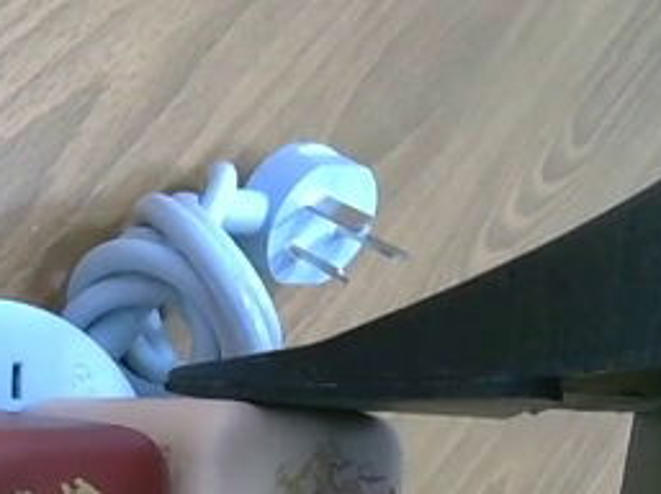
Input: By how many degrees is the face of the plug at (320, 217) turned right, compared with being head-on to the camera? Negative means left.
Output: 43
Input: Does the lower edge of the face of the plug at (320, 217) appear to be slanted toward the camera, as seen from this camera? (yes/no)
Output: No
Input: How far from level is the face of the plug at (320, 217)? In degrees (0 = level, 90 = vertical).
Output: 25 deg
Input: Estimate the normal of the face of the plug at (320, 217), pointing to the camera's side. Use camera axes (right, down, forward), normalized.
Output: (0.65, 0.36, -0.67)
